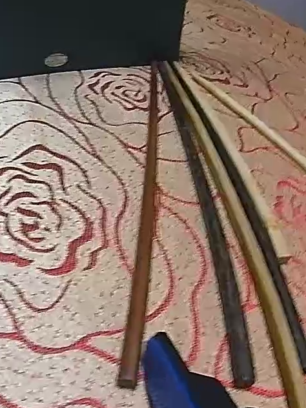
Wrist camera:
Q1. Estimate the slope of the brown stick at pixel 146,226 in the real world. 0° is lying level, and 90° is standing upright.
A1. 0 degrees.

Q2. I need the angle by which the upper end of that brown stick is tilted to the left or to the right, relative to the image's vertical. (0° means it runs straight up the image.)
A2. To the right by 5 degrees.

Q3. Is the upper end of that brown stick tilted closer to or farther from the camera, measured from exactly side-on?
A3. Farther from the camera.

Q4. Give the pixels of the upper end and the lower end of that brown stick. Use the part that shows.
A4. 154,64 and 125,388

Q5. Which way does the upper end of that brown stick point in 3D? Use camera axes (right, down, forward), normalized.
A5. [0.05, -0.66, 0.75]

